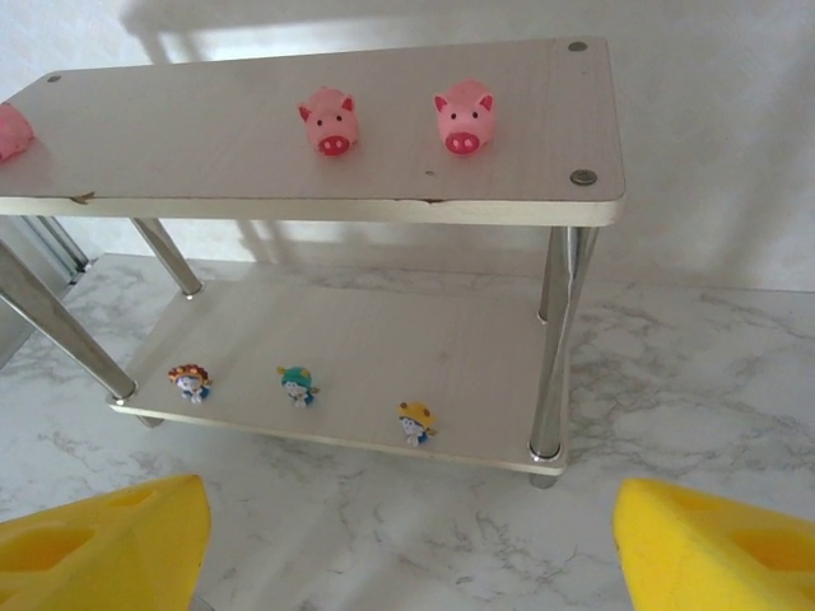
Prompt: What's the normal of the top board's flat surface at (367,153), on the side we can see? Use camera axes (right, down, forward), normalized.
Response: x=-0.14, y=-0.67, z=-0.73

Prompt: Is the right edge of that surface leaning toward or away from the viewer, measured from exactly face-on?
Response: Toward the viewer

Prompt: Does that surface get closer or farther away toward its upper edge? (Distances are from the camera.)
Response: Farther away

